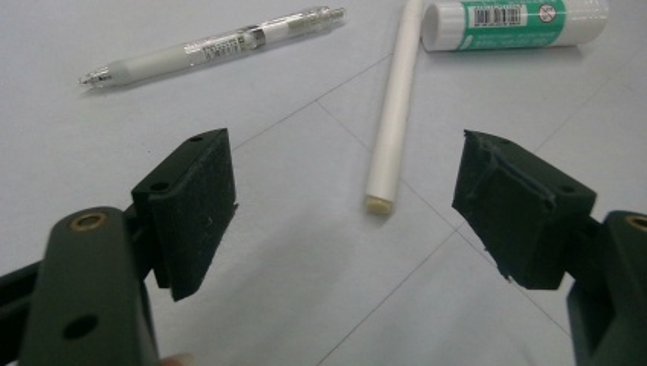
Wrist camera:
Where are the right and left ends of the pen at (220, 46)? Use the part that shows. (344, 13) and (80, 84)
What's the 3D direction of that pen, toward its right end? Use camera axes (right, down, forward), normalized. x=0.90, y=-0.36, z=0.23
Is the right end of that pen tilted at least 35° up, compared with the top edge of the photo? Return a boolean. False
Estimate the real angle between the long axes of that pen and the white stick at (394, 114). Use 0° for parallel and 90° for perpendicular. 51°
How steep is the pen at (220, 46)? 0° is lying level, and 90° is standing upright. 0°
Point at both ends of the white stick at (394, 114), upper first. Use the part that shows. (414, 0) and (377, 213)
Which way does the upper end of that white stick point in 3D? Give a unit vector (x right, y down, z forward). x=0.24, y=-0.84, z=0.48
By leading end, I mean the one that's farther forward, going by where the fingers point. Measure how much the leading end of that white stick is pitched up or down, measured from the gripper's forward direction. 43° up
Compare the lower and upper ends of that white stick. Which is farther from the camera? The upper end
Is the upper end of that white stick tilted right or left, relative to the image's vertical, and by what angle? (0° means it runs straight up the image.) 10° right
